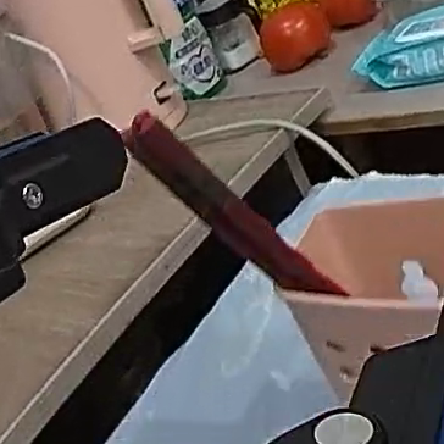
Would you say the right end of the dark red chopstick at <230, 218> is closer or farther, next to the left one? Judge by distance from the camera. farther
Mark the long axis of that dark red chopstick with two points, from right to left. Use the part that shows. <334, 309> and <131, 122>
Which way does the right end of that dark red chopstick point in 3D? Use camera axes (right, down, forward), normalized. [0.71, 0.62, 0.33]
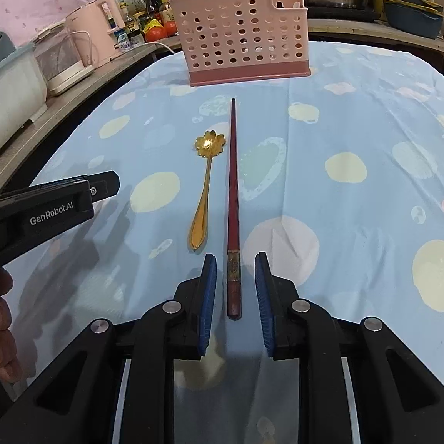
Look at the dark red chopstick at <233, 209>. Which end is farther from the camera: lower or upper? the upper end
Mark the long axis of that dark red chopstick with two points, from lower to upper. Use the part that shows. <234, 320> and <233, 98>
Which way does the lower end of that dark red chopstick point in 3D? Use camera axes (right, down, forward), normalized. [-0.03, 0.81, -0.59]
